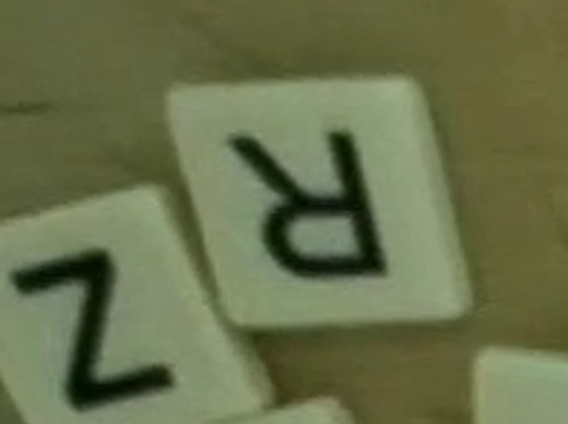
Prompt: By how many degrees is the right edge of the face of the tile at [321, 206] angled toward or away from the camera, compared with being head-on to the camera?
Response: Toward the camera by 27°.

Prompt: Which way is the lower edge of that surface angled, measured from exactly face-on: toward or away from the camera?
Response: Away from the camera.

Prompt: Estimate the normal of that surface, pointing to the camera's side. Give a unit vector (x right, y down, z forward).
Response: [-0.46, 0.17, -0.87]

